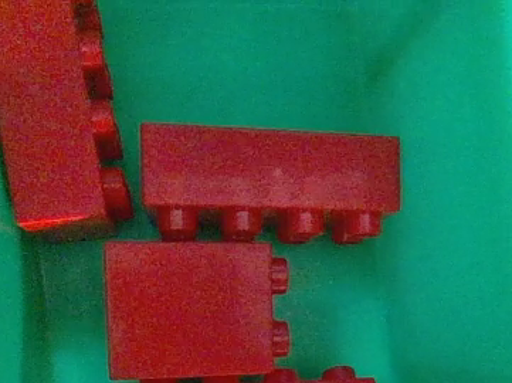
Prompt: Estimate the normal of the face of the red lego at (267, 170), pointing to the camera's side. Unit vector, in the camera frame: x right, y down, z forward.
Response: [0.11, -0.22, -0.97]

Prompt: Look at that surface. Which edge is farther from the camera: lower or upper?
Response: the upper edge

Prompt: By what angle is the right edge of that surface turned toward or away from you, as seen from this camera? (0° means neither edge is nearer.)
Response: 8 deg away from me

